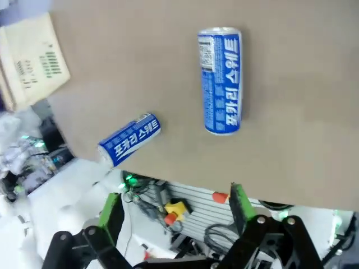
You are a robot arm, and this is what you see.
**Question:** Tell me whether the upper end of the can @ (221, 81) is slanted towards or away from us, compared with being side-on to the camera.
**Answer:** Towards.

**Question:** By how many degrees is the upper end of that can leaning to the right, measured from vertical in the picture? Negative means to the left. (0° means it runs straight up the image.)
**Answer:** -1

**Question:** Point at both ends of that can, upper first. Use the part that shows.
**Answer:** (218, 27) and (221, 134)

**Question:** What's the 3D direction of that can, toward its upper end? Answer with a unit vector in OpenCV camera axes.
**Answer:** x=-0.10, y=-0.84, z=-0.53

